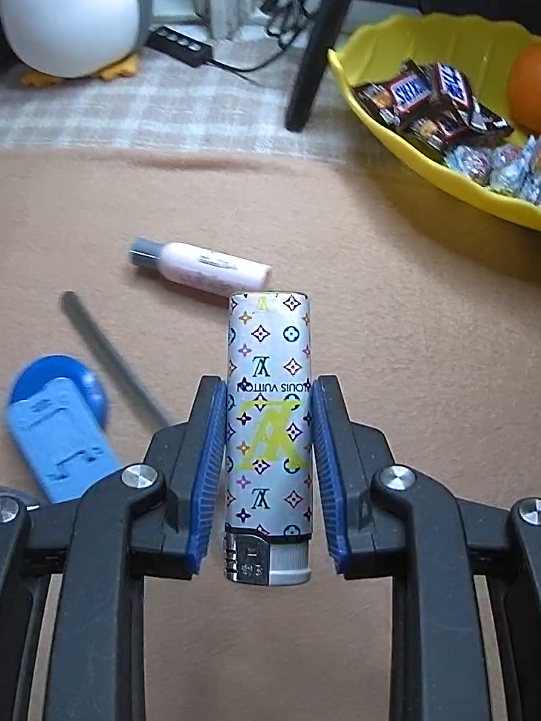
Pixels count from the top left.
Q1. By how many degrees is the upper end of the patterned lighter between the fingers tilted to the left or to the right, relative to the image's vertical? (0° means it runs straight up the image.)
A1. 1 degree to the left

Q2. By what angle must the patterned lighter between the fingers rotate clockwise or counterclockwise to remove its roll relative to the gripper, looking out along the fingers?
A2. turn it 2 degrees clockwise

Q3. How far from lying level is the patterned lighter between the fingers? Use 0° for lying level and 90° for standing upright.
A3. 4 degrees

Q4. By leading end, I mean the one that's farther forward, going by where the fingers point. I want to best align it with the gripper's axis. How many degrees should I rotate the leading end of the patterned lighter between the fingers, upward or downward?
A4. turn it 49 degrees downward

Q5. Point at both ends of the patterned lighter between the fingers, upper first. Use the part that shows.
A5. <266, 290> and <273, 585>

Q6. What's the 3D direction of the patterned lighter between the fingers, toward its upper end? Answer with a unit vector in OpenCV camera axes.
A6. x=-0.02, y=-0.96, z=0.26

